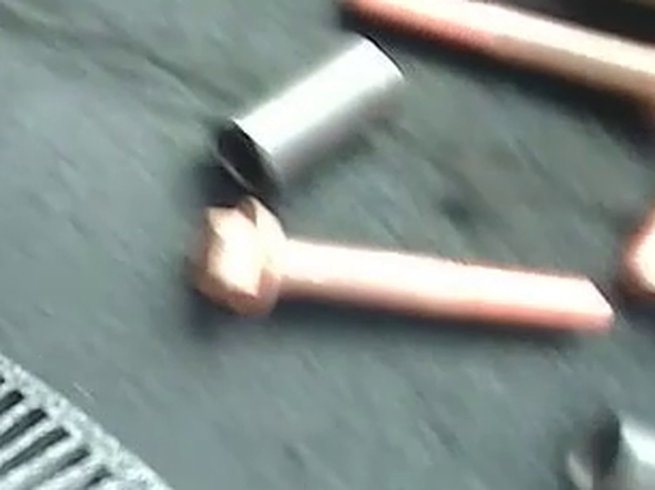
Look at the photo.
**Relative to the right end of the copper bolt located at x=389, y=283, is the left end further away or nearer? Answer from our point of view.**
Nearer

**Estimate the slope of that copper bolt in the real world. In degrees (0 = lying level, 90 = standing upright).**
7°

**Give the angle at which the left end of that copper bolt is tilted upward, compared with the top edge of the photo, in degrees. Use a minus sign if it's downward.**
7

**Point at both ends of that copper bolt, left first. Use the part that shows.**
x=197, y=258 and x=612, y=312

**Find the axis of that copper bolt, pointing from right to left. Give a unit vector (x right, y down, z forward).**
x=-0.89, y=-0.11, z=-0.44

